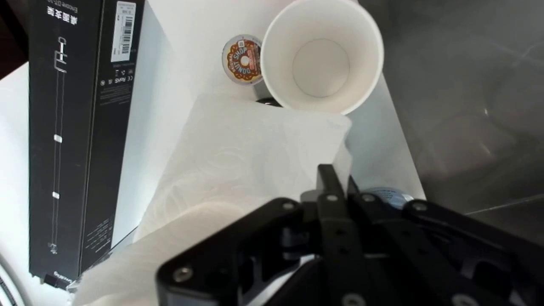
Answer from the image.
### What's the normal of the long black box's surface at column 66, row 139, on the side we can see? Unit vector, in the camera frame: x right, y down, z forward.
[-0.23, 0.35, -0.91]

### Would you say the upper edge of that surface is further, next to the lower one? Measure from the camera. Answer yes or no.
no

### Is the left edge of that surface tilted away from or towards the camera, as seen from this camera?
away from the camera

